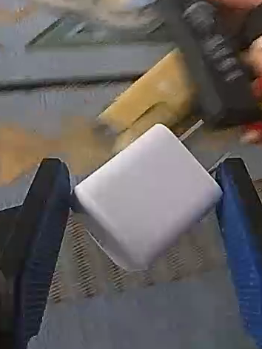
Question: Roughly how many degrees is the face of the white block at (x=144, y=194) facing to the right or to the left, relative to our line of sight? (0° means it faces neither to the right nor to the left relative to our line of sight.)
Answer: Right by 6 degrees.

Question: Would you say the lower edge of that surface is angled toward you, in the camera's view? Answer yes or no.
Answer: Yes.

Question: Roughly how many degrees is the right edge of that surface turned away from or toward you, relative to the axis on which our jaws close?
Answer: Away by 5 degrees.

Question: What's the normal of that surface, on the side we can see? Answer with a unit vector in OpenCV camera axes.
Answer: [0.08, -0.28, -0.96]

